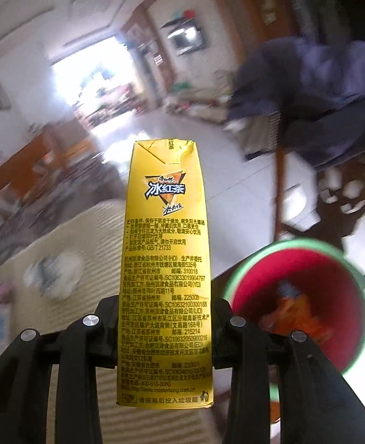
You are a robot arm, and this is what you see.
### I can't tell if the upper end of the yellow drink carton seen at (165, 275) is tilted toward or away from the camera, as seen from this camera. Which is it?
away

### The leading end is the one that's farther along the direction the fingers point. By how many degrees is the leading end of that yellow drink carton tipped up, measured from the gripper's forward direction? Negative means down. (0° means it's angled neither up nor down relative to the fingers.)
55

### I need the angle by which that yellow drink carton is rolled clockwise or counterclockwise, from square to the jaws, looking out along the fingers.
1° clockwise

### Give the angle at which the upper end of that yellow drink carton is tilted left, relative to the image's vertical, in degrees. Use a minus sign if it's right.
-1

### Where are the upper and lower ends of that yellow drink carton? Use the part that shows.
(167, 138) and (162, 409)

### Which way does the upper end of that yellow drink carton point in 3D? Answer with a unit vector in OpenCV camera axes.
(-0.01, -0.93, 0.38)

